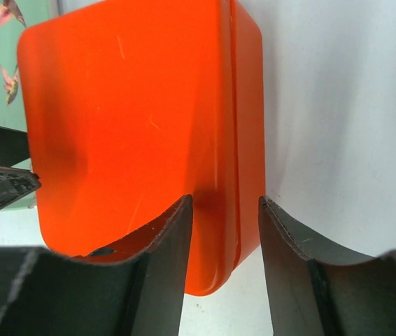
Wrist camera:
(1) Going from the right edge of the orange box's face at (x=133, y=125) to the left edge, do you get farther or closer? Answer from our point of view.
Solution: Farther
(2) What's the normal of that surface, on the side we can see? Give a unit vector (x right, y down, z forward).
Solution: (-0.53, 0.08, -0.85)
